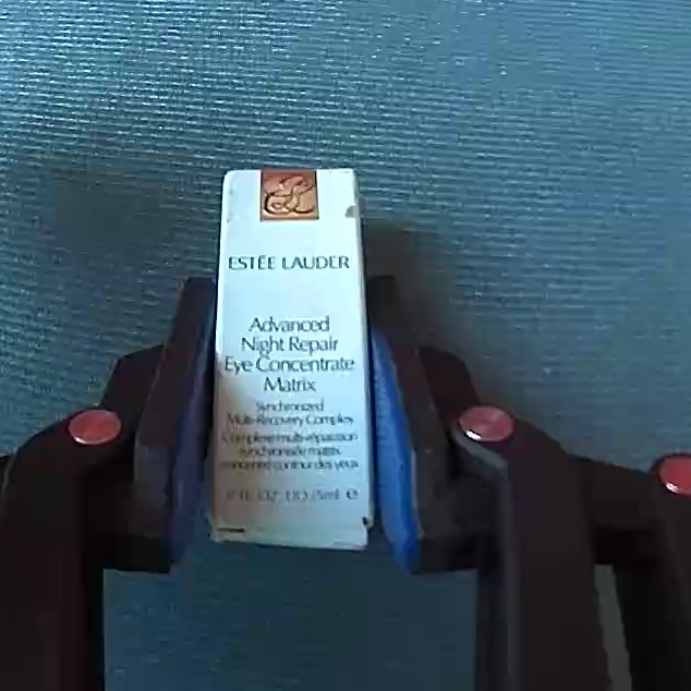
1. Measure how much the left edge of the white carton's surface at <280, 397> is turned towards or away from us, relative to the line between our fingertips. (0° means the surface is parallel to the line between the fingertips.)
Away by 5°
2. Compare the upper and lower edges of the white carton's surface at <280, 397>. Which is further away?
Upper
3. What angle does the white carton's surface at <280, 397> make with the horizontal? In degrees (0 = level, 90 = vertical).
6°
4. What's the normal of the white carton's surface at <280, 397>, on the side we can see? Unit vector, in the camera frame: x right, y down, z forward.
(0.01, -0.22, -0.98)
